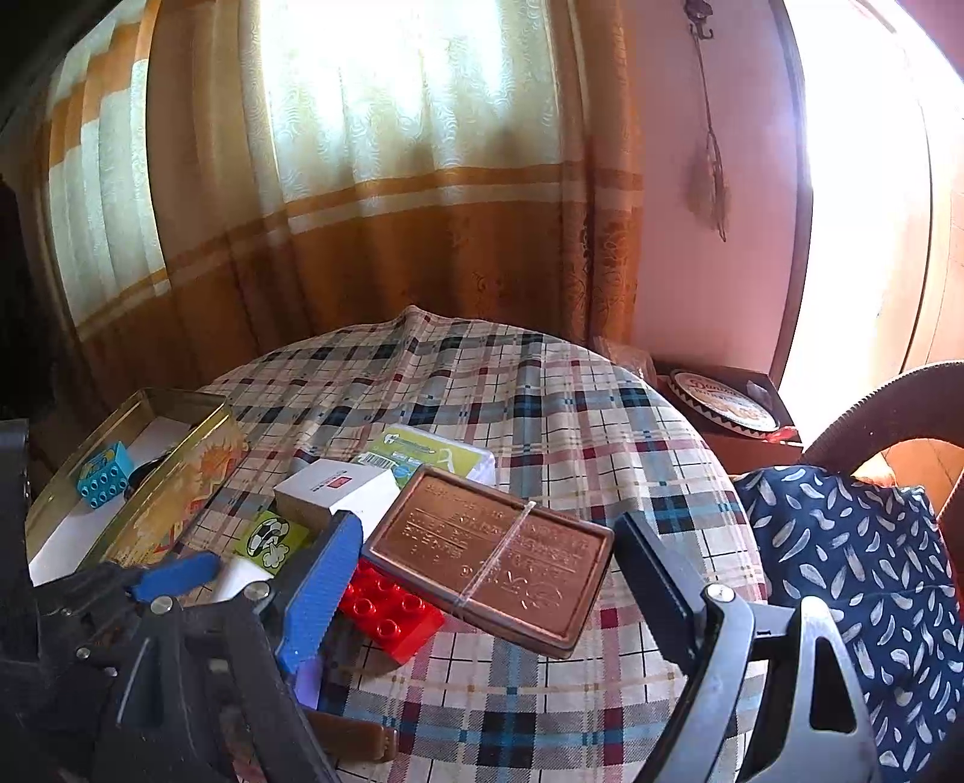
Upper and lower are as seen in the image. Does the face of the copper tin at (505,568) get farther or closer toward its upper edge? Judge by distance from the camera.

farther

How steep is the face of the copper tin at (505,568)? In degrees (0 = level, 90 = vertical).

8°

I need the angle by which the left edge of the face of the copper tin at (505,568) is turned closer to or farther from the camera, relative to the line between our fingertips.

4° farther from the camera

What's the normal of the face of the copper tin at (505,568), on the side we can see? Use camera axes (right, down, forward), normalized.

[-0.07, -0.77, -0.63]

